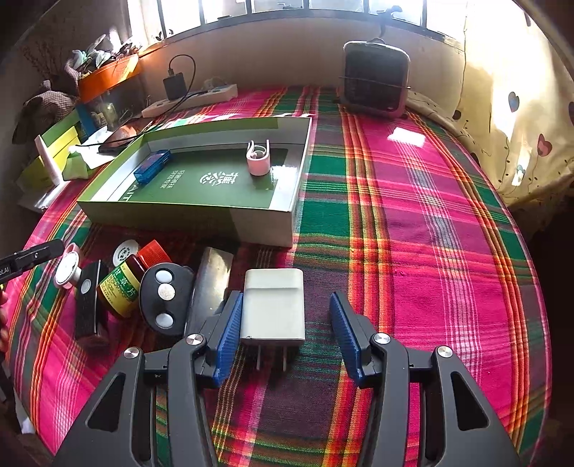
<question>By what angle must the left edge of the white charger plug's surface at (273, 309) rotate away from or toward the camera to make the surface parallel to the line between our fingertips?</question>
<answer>turn it 4 degrees toward the camera</answer>
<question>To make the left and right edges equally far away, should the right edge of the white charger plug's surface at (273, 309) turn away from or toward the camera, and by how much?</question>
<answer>turn it 7 degrees away from the camera</answer>
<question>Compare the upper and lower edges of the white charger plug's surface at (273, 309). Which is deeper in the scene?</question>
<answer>upper</answer>
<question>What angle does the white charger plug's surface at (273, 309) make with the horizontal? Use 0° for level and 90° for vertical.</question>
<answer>2 degrees</answer>
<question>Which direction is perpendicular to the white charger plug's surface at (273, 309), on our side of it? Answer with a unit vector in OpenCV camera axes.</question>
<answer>x=-0.06, y=-0.61, z=-0.79</answer>
